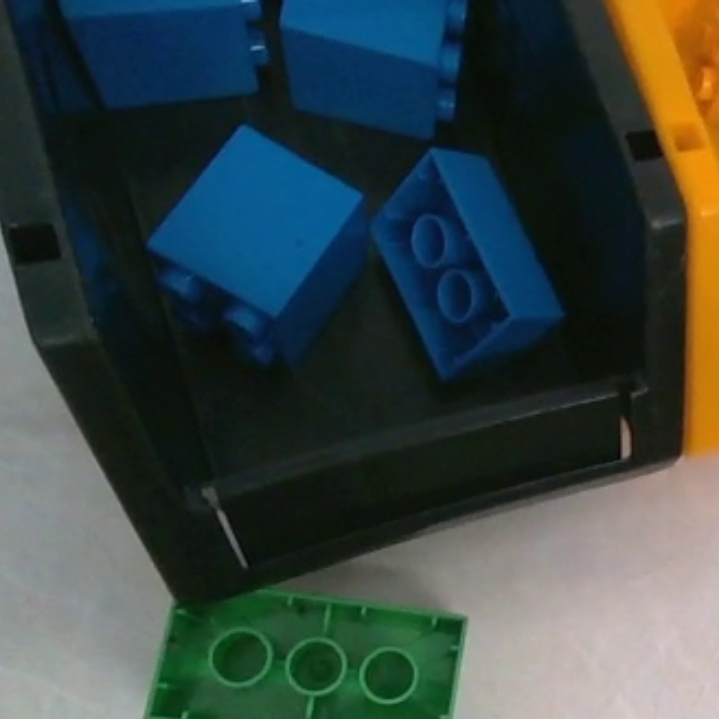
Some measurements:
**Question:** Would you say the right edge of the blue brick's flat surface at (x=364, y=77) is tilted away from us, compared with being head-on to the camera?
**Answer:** no

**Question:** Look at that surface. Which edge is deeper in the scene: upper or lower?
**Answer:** the lower edge

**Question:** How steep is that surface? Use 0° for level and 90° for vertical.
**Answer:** 88 deg

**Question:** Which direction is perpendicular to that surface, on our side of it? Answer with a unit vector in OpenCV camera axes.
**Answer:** [-0.15, 0.90, -0.40]

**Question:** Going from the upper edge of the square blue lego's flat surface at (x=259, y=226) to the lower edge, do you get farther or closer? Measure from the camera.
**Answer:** closer

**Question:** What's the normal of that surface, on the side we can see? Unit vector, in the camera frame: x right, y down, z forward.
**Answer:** [-0.02, -0.38, -0.92]

